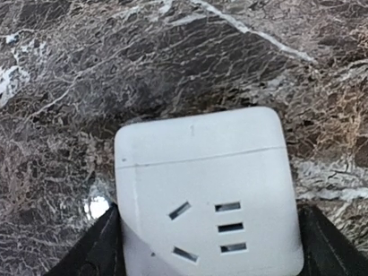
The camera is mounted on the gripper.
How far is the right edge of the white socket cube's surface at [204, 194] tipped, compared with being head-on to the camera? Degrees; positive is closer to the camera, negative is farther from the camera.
5
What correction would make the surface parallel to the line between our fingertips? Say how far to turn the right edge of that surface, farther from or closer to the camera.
turn it farther from the camera by 3°
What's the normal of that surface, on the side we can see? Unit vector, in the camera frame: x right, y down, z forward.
x=-0.14, y=-0.19, z=-0.97
